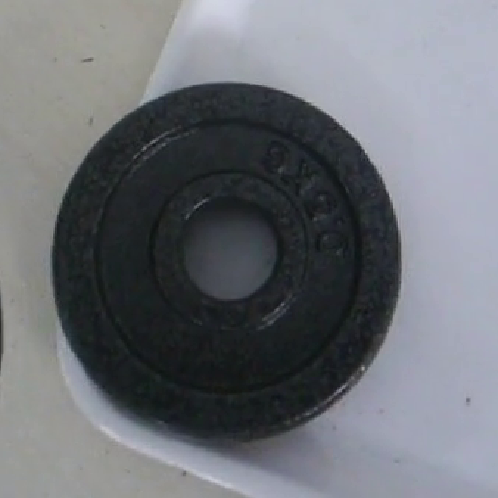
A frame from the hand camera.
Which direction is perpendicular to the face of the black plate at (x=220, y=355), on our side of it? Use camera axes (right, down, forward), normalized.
(0.01, -0.08, -1.00)

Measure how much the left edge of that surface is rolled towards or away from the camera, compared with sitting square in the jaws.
Towards by 1 deg.

